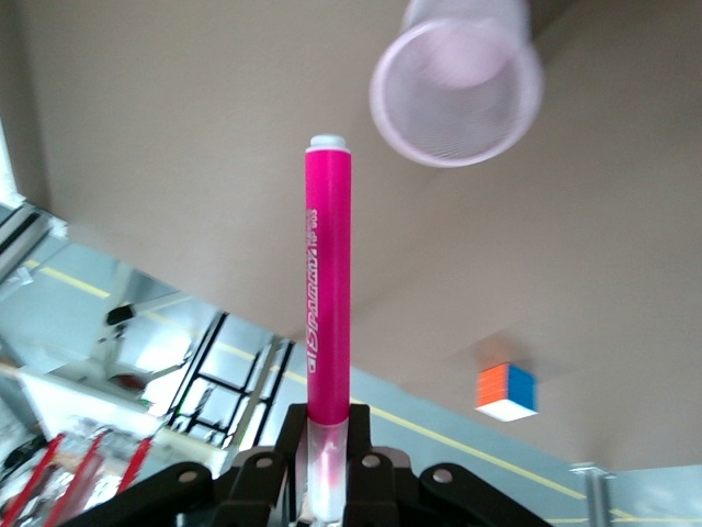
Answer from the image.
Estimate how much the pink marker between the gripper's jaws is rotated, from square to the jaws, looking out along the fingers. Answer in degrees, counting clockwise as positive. 2
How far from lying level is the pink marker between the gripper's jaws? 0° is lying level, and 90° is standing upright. 42°
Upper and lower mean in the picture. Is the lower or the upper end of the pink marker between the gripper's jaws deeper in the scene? Lower
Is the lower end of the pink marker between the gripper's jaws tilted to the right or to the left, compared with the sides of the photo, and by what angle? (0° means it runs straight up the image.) Left by 1°
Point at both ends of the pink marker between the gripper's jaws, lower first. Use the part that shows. <325, 522> and <329, 135>
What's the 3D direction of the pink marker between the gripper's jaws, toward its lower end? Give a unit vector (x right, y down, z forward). [-0.02, 0.99, 0.16]
